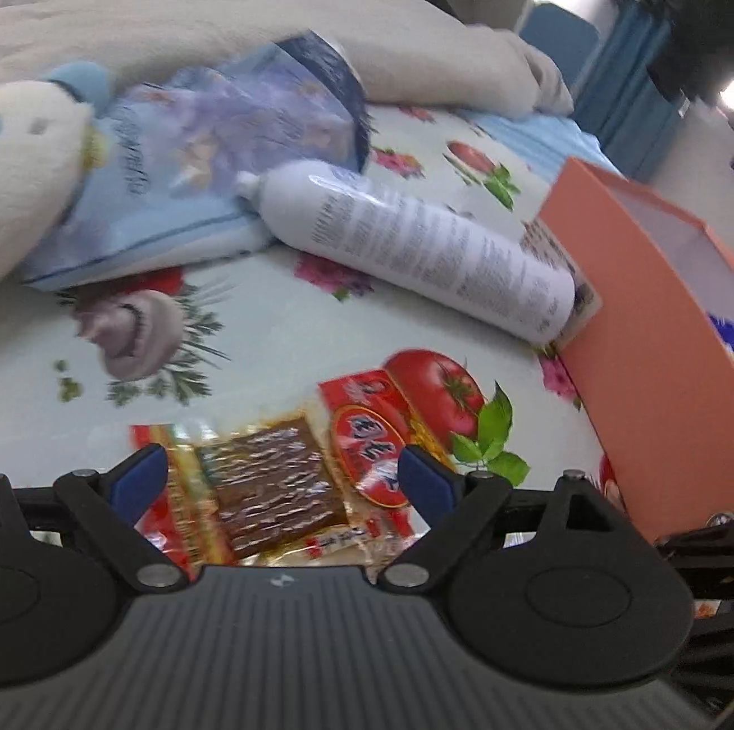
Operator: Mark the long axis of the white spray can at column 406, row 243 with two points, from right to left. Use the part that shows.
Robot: column 568, row 321 and column 235, row 181
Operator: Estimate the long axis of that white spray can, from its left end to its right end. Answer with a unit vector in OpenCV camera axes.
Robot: (0.92, 0.36, 0.16)
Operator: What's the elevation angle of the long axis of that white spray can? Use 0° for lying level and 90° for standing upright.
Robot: 1 degree
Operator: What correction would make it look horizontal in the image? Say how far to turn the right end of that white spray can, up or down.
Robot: turn it up by 23 degrees
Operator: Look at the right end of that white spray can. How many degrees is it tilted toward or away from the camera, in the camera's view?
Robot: away from the camera by 10 degrees
